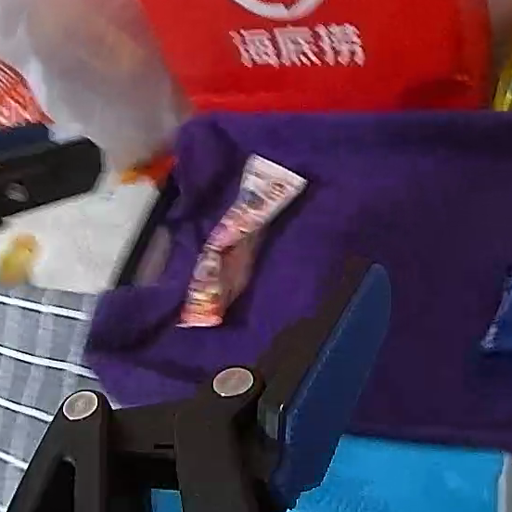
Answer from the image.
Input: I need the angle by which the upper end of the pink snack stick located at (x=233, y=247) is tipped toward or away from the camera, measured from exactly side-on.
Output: 19° away from the camera
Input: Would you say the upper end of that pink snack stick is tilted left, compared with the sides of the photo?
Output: no
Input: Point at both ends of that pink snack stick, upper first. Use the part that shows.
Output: (x=280, y=162) and (x=191, y=333)
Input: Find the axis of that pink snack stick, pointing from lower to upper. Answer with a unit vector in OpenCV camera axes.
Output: (0.45, -0.83, 0.32)
